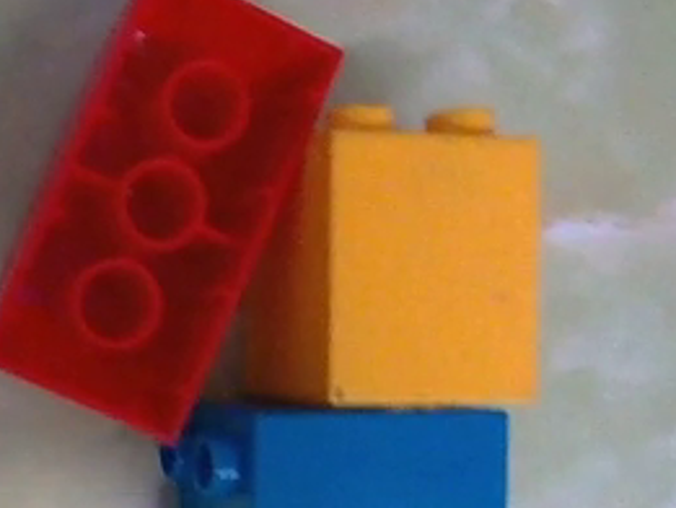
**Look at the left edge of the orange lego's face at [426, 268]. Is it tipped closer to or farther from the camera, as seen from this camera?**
Closer to the camera.

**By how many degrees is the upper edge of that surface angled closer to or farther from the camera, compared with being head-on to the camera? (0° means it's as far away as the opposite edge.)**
5 degrees farther from the camera.

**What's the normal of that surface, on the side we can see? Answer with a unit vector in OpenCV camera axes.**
x=0.45, y=-0.09, z=-0.89

